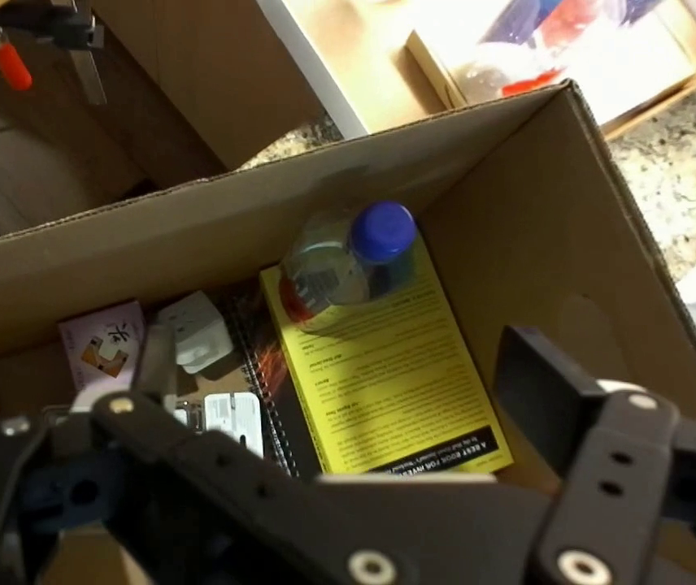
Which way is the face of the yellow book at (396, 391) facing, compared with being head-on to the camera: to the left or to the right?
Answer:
right
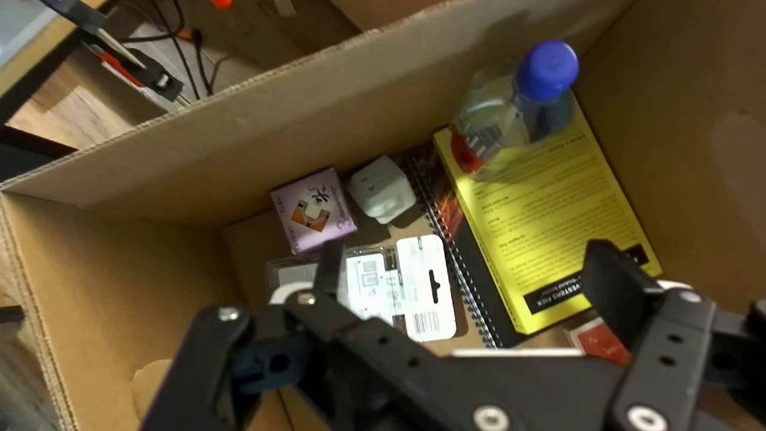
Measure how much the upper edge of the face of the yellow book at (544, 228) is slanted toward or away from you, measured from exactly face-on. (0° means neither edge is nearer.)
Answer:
away by 4 deg
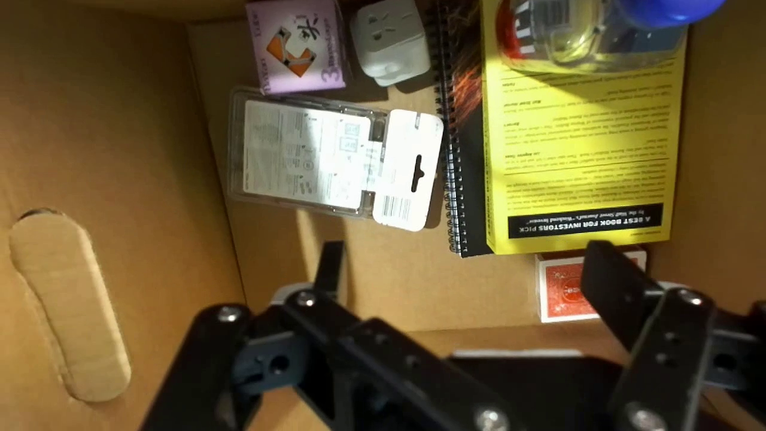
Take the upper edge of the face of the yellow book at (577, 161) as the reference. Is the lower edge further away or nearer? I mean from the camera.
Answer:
further away
